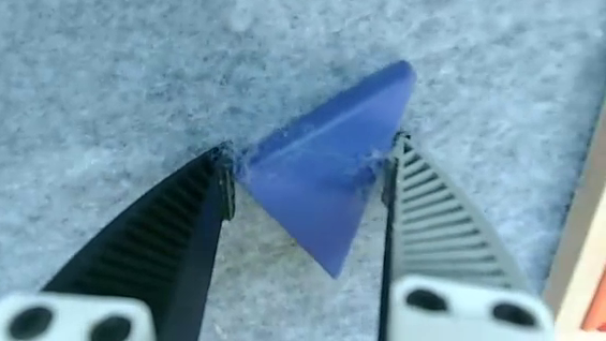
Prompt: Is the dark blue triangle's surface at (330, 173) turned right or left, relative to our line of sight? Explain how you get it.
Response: Normal (right, down, forward): [0.15, 0.64, -0.76]
Result: right

